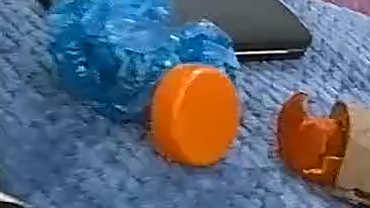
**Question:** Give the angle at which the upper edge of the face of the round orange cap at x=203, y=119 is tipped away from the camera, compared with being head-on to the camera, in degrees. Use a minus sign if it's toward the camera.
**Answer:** -8

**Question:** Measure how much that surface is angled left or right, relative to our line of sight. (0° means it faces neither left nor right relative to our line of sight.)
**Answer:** Right by 45°

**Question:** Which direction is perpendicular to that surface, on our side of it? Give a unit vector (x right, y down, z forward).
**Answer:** [0.69, 0.07, -0.72]

